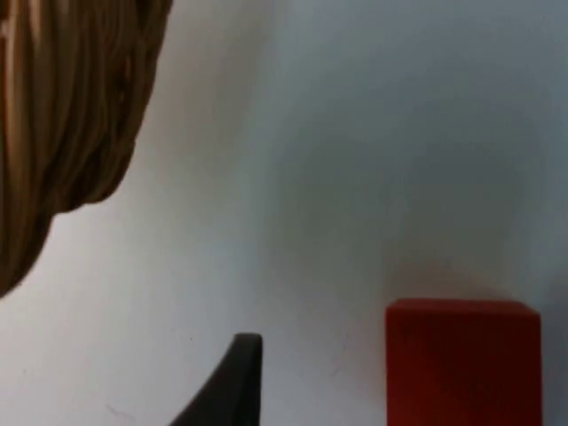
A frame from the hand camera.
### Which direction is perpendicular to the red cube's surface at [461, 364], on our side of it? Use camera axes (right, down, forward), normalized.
(-0.28, -0.13, -0.95)

